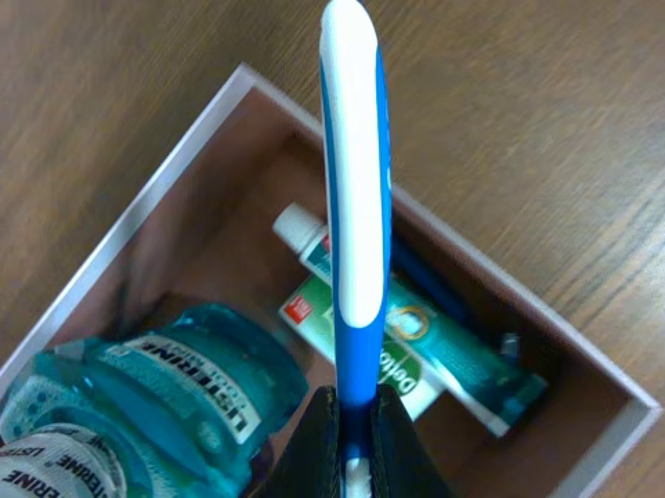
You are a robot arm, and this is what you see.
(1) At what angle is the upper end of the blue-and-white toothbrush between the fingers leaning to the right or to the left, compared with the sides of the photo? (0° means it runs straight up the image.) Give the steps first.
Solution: Ends: upper (357, 0); lower (359, 497)
Result: 0°
